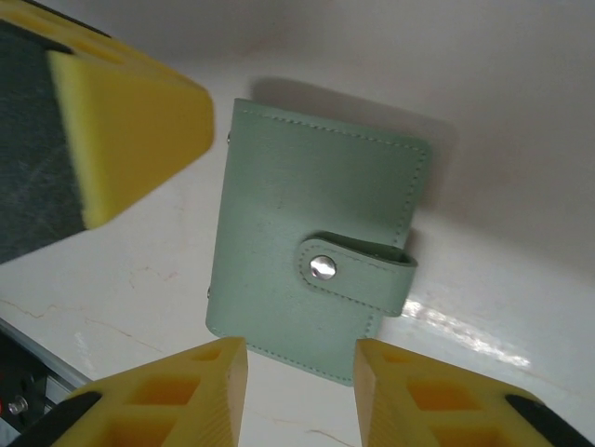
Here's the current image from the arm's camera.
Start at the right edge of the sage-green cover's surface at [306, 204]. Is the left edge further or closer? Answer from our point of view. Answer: further
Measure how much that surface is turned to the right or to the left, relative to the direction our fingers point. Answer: left by 17 deg
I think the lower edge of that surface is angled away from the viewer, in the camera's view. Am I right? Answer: yep
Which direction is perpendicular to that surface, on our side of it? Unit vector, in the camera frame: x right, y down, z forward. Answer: (-0.29, 0.24, -0.93)
